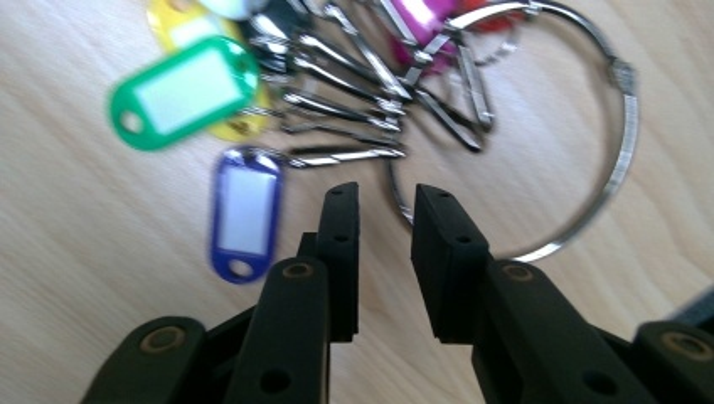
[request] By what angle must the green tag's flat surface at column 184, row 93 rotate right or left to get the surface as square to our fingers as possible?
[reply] turn it left by 4°
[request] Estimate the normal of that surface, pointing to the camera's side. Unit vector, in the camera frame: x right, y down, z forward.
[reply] [0.07, 0.27, -0.96]
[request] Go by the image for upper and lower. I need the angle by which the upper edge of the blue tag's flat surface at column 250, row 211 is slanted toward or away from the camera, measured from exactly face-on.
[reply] toward the camera by 20°
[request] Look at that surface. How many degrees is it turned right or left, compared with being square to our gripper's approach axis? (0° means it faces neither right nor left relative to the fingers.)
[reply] right by 7°
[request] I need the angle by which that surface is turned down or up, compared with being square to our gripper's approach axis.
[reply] 0°
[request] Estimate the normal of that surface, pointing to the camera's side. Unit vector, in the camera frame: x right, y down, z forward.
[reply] [0.12, 0.31, -0.94]
